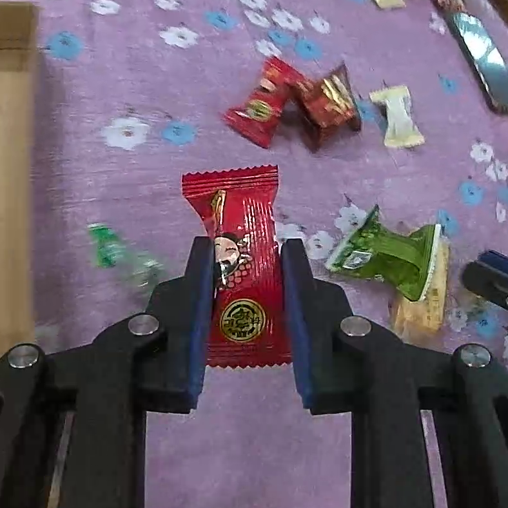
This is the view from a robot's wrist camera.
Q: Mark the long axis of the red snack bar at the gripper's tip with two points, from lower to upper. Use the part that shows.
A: x=251, y=367 and x=236, y=169
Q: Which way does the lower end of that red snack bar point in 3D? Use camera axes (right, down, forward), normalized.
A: [0.08, 0.91, -0.41]
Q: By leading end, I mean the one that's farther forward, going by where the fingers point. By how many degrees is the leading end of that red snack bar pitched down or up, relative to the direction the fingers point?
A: 35° up
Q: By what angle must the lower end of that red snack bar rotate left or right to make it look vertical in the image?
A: turn it 4° left
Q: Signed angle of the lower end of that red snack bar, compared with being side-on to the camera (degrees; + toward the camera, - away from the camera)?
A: 24
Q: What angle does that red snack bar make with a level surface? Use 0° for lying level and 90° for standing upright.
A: 7°
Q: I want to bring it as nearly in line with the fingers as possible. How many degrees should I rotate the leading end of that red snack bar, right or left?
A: turn it 5° right
